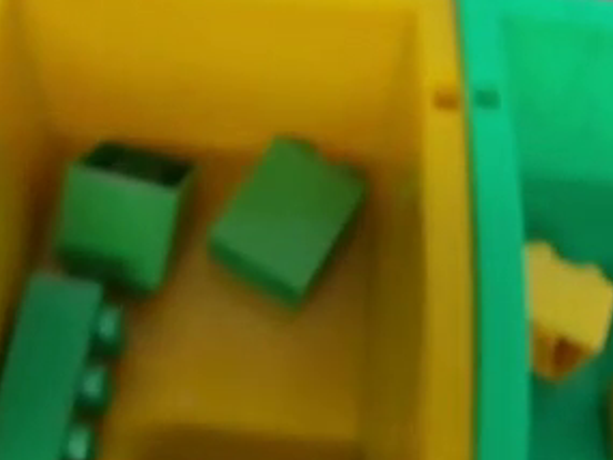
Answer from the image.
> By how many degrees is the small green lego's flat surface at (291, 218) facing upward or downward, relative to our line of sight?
Up by 26°
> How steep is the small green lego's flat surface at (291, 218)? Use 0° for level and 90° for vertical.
2°
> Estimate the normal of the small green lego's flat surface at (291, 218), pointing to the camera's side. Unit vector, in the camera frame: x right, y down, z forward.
[0.09, -0.42, -0.90]
